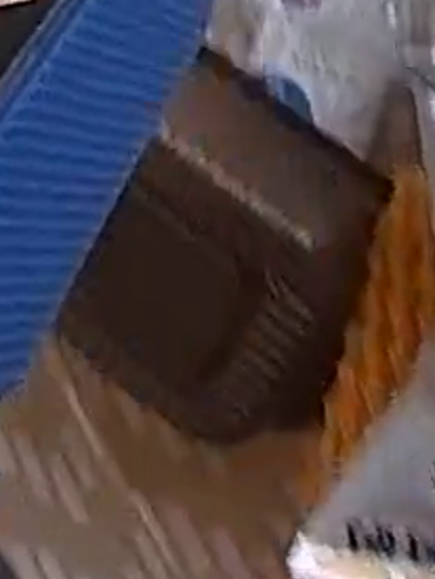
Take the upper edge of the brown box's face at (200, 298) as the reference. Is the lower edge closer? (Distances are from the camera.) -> No
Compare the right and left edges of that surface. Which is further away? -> Left
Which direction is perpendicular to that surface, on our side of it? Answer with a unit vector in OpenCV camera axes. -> [-0.44, 0.35, -0.83]
